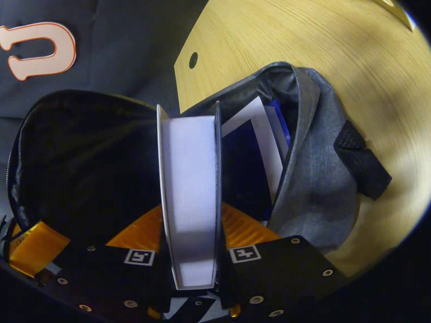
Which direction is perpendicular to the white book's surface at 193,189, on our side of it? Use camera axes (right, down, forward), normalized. (0.15, 0.05, -0.99)
